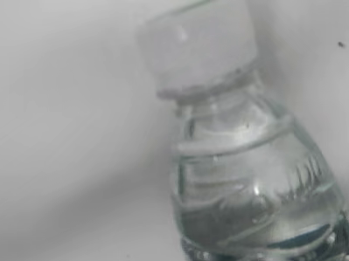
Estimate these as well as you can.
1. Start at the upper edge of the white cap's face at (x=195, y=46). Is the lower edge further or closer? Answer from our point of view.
further
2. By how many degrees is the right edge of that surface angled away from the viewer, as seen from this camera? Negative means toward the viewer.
-8
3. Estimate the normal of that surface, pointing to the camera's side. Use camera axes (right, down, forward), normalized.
[-0.17, 0.39, -0.90]
